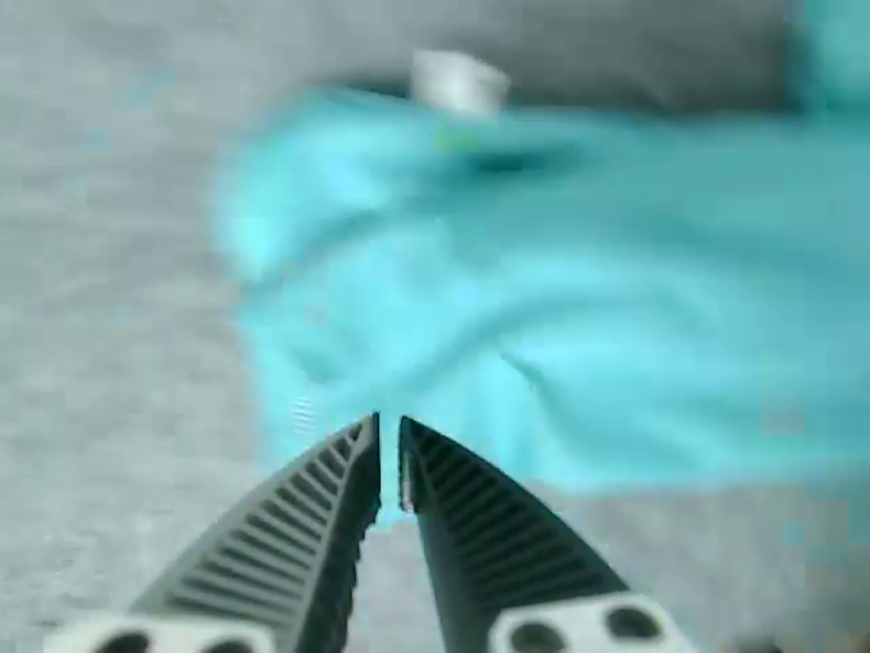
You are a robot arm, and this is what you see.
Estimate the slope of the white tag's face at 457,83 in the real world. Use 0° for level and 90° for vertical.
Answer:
1°
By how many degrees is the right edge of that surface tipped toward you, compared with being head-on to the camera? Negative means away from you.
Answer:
0
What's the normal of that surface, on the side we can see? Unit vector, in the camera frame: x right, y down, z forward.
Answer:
x=-0.03, y=0.32, z=-0.95
